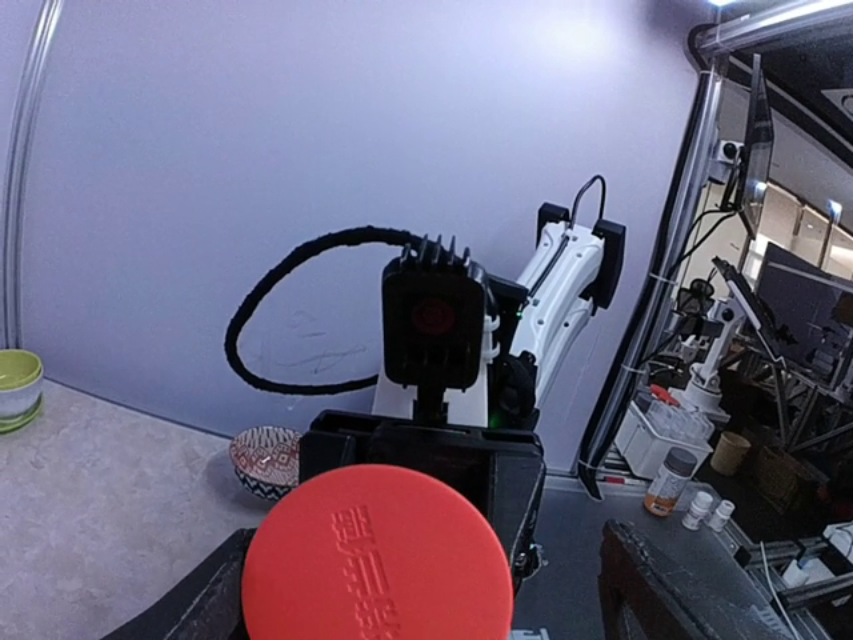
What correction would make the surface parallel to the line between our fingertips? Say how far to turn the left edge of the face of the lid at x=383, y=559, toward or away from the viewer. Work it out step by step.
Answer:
Normal (right, down, forward): [-0.08, -0.53, -0.84]
Line between the fingertips: [1.00, -0.02, -0.01]
Result: turn it 3 degrees toward the viewer
